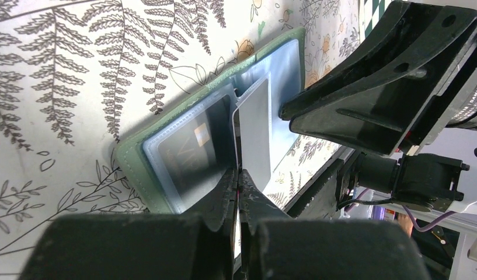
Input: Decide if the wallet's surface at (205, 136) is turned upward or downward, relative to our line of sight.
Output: downward
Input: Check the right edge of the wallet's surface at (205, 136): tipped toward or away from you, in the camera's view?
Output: away from me
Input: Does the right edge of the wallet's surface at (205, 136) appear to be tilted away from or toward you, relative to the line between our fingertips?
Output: away from me
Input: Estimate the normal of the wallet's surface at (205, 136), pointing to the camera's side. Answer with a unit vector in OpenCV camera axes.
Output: [0.76, 0.23, -0.61]
